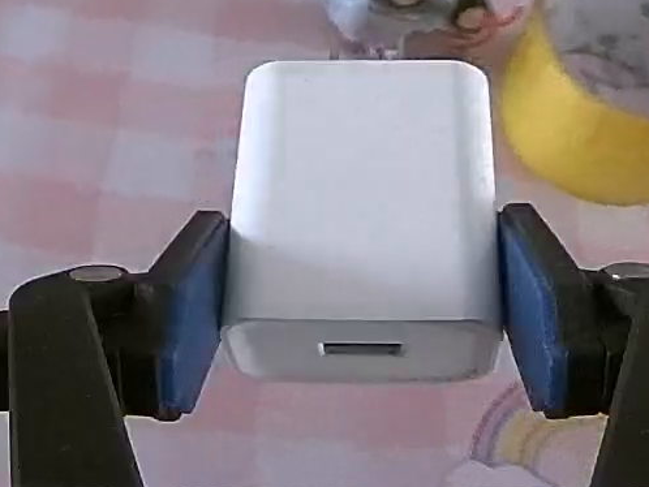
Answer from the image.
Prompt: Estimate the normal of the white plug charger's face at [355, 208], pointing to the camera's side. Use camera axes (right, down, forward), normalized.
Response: x=-0.08, y=-0.49, z=-0.87

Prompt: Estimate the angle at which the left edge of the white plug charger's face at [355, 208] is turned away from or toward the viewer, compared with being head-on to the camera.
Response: 3° away

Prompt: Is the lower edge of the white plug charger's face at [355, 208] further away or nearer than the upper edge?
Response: nearer

